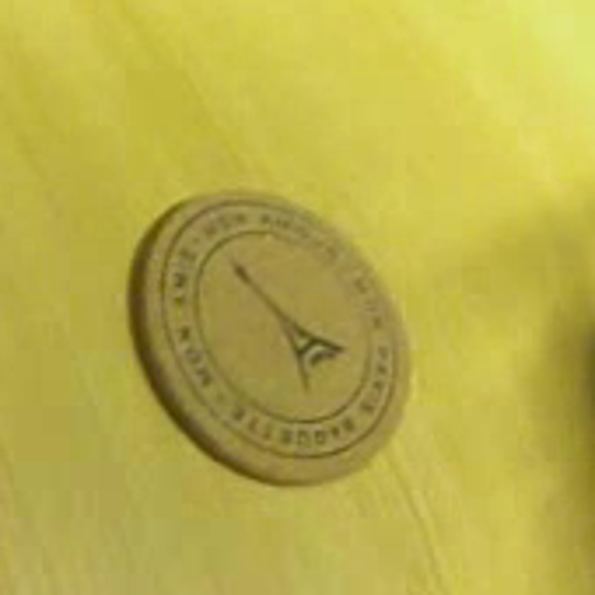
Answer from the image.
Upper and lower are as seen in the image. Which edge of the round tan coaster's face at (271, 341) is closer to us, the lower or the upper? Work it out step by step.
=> Normal (right, down, forward): [0.61, -0.42, -0.67]
Result: lower
